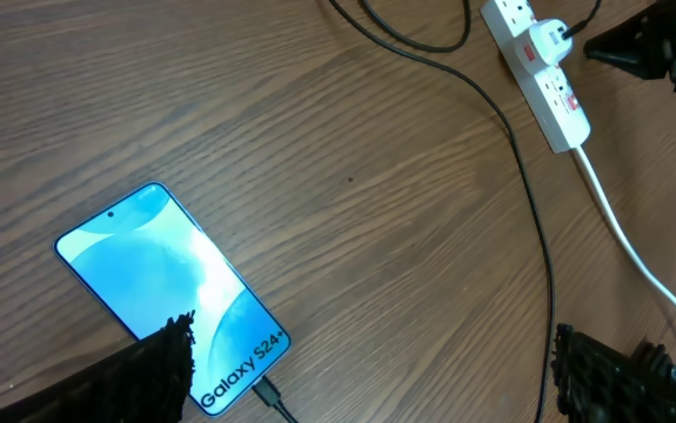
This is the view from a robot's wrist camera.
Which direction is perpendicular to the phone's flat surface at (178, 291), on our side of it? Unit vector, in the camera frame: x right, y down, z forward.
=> [0.34, -0.14, -0.93]
